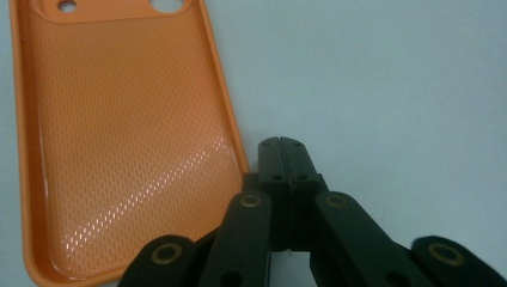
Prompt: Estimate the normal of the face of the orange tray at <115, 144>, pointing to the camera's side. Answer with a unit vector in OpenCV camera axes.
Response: [0.22, -0.29, -0.93]

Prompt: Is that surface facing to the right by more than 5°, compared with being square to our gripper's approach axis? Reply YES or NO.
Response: YES

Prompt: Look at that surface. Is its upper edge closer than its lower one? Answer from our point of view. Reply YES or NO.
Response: NO

